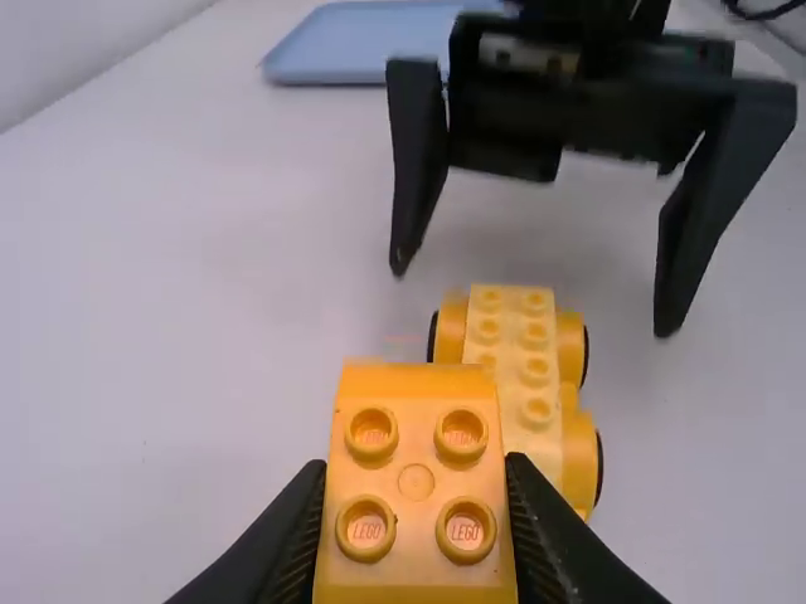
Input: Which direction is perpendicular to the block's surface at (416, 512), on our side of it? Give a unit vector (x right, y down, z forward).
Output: x=0.00, y=-0.59, z=-0.80
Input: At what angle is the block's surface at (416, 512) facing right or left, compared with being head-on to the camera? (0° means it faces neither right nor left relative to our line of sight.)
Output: right by 1 degree
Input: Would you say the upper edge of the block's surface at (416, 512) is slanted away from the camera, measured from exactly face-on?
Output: yes
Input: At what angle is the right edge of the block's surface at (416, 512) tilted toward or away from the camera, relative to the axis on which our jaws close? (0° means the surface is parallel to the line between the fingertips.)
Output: away from the camera by 1 degree
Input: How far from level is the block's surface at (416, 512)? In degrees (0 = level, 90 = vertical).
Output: 10 degrees
